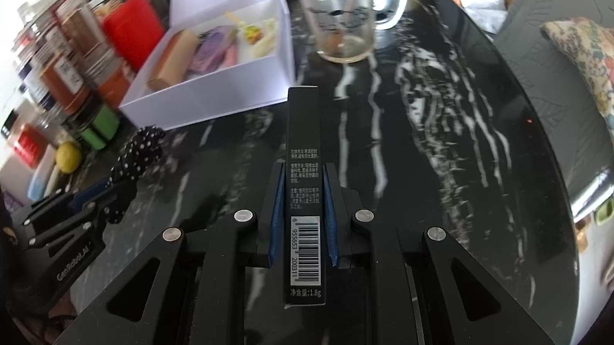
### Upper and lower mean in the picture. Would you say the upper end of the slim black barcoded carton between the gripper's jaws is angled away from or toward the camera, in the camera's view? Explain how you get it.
Ends: upper (301,86); lower (306,304)
Axis, lower to upper (right, down, forward): (-0.03, -0.94, 0.35)
Result: Away

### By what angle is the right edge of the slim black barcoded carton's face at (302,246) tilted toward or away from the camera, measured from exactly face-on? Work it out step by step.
Normal (right, down, forward): (0.00, -0.37, -0.93)
Result: 1 degree toward

